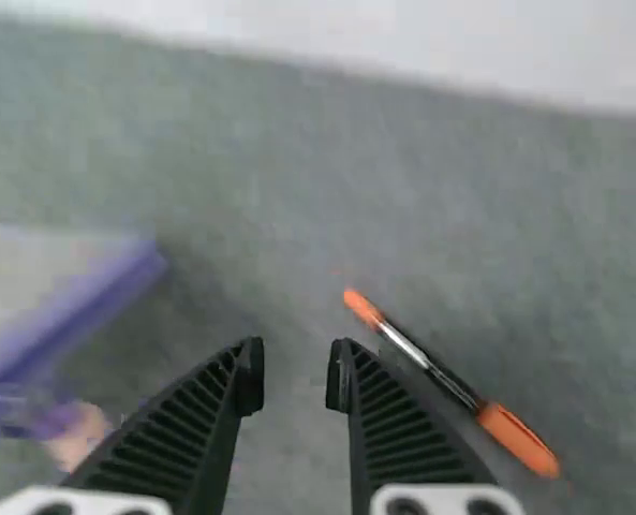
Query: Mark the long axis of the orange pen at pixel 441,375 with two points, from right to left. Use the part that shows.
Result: 559,474 and 344,293
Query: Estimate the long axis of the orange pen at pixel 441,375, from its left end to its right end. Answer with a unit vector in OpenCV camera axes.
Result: (0.72, 0.60, -0.34)
